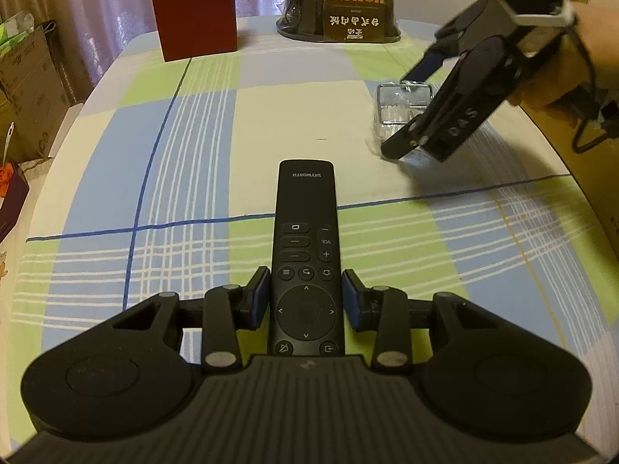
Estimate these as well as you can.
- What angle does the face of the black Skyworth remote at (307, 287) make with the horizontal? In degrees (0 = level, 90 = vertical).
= 1°
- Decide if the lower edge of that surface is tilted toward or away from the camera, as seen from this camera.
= Toward
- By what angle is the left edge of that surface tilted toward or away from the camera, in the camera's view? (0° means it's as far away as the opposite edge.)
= Toward by 2°
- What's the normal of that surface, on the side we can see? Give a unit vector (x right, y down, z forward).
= (0.04, -0.53, -0.85)
